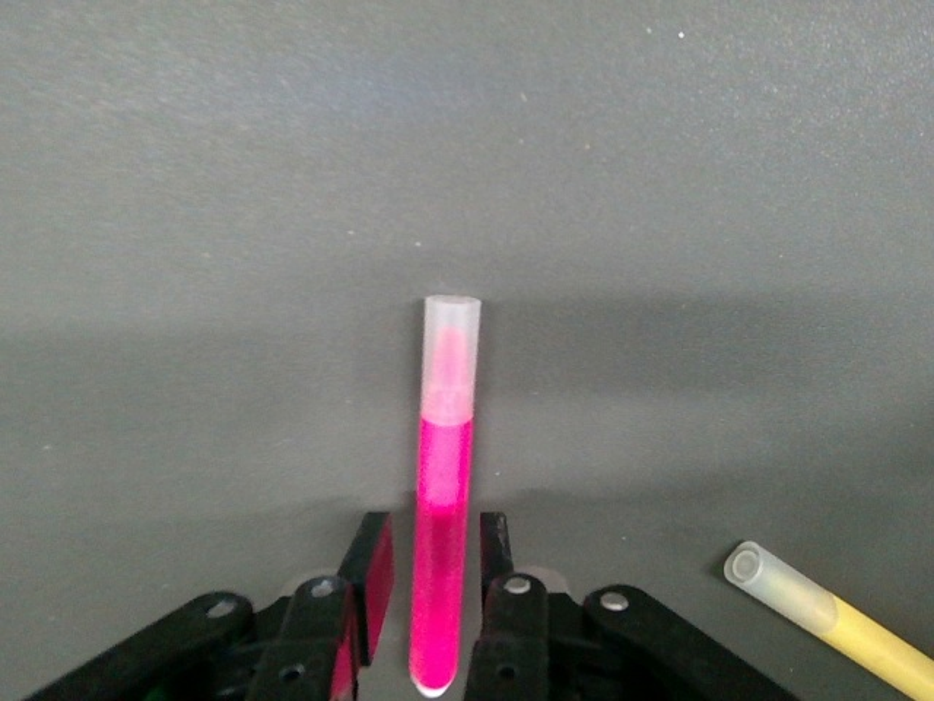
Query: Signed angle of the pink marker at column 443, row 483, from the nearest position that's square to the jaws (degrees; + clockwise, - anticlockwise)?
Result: 5
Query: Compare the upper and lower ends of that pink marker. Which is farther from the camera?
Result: Lower
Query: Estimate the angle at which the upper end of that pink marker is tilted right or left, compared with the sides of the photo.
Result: Right by 3°
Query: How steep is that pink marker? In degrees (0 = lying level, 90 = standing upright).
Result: 4°
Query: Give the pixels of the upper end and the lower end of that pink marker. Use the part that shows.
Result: column 453, row 296 and column 432, row 697
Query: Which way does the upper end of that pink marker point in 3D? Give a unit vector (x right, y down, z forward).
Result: x=0.06, y=-0.98, z=-0.18
